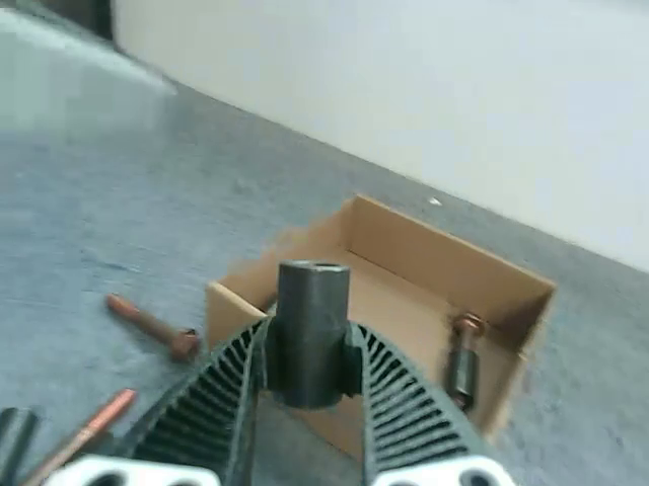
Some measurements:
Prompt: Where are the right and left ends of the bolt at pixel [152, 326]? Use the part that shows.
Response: [196, 353] and [106, 297]

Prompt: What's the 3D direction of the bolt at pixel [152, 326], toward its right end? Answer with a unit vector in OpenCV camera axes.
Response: (0.83, 0.35, -0.44)

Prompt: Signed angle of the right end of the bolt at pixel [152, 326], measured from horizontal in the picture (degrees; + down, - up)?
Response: 32

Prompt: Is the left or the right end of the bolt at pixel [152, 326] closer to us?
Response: Right

